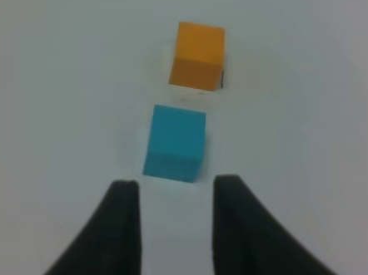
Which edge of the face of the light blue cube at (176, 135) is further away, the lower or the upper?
Upper

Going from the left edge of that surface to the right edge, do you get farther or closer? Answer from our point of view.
Farther

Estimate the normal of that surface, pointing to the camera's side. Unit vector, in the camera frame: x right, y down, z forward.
(0.16, -0.43, -0.89)

